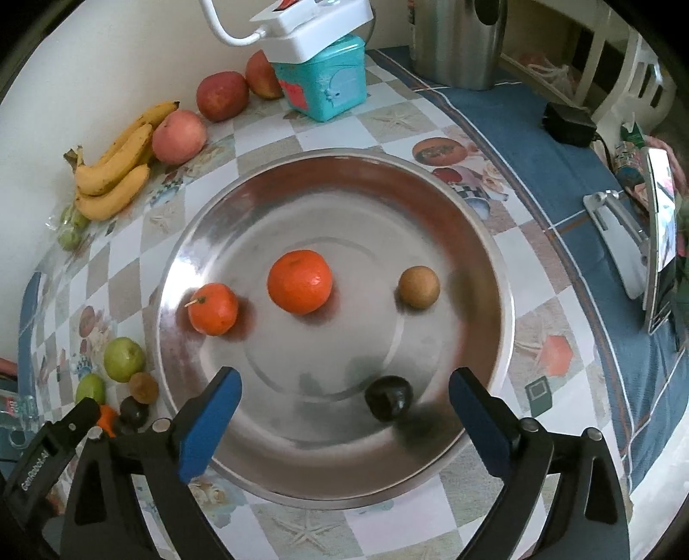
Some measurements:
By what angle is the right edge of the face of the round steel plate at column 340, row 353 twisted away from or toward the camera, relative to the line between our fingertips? 9° toward
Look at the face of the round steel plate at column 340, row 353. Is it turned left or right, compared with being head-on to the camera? left
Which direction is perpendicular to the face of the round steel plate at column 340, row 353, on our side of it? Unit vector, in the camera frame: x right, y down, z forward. x=-0.15, y=-0.34, z=-0.93
